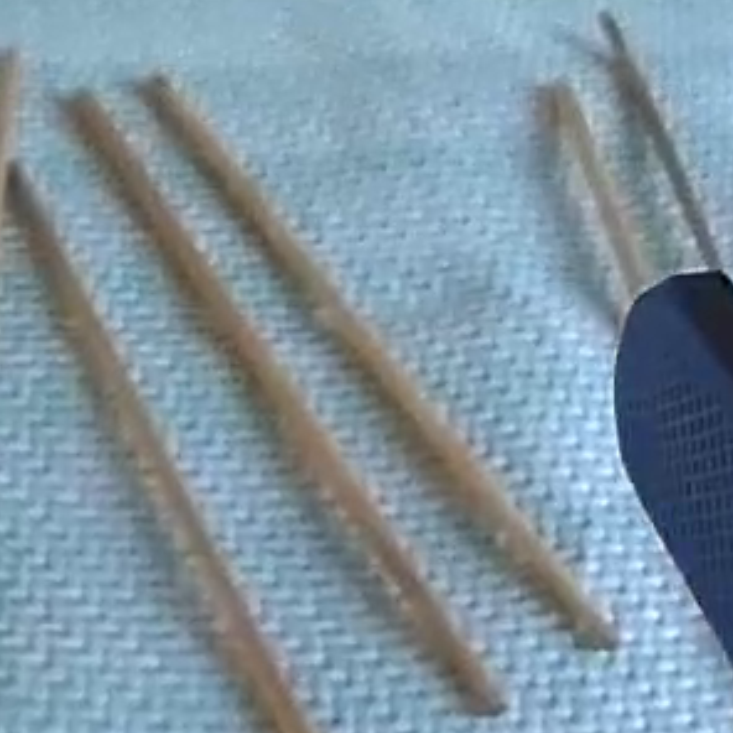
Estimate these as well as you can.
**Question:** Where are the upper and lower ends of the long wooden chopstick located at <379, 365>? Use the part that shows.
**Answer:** <148, 76> and <607, 651>

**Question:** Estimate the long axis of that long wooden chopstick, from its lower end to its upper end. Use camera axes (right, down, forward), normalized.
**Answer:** (-0.53, -0.67, 0.52)

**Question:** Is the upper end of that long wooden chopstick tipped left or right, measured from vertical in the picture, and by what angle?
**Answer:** 39 deg left.

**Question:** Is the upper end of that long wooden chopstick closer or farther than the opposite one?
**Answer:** Farther.

